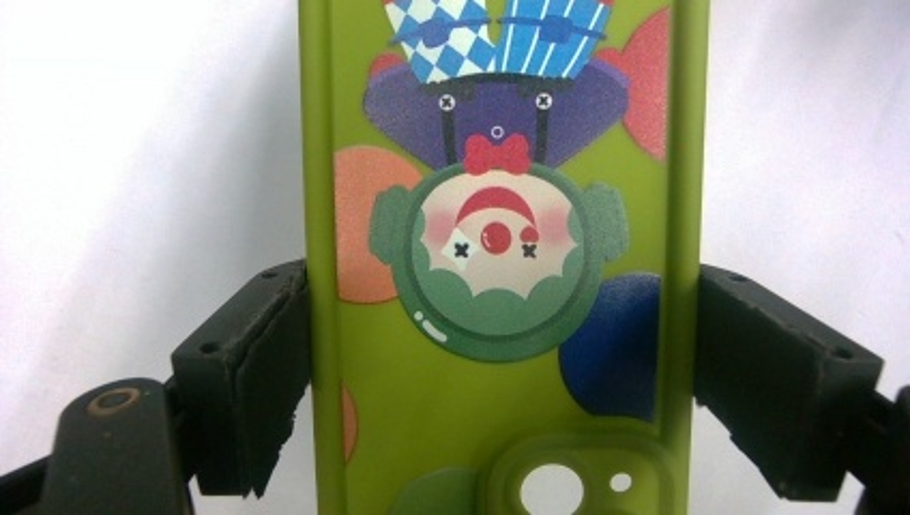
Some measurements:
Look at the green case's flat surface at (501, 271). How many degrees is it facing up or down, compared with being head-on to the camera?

down by 6 degrees

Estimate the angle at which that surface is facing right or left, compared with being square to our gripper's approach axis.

left by 1 degree

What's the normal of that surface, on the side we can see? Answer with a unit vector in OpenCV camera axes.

x=-0.02, y=0.08, z=-1.00

